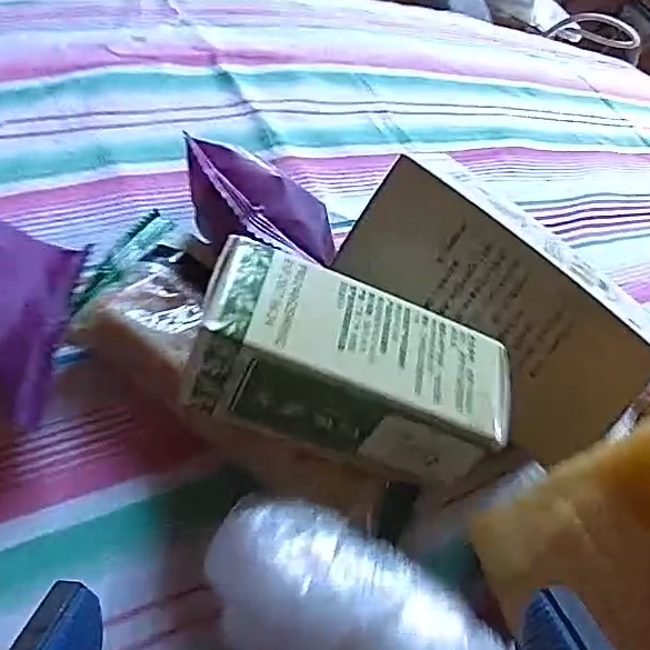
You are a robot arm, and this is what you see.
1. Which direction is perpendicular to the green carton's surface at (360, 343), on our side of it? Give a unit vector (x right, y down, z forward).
(0.35, -0.58, -0.74)
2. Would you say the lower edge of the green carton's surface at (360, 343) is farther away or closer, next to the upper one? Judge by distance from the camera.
Closer.
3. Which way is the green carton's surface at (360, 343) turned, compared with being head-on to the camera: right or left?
Right.
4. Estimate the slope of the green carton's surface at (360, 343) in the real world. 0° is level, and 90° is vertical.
3°.
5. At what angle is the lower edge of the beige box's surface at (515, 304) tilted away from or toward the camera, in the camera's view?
8° away.
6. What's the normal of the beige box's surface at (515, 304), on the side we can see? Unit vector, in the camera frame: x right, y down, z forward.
(-0.33, 0.17, -0.93)
